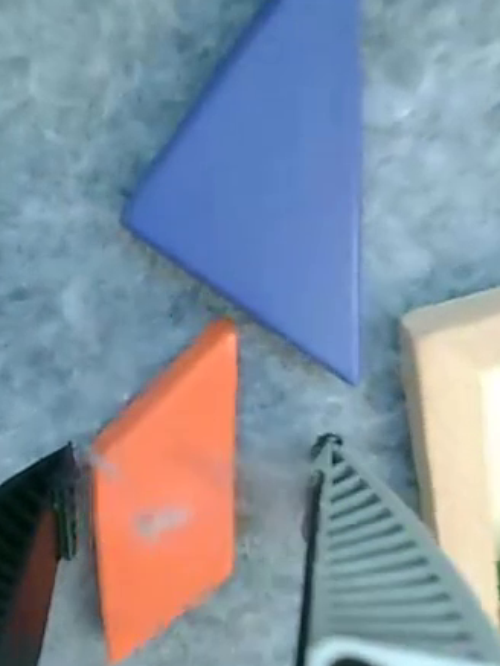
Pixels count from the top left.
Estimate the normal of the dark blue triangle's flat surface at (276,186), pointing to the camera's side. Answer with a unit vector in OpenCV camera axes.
x=0.18, y=0.42, z=-0.89
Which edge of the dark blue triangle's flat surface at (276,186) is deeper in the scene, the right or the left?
right
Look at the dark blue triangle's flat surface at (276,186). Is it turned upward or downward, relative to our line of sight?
down
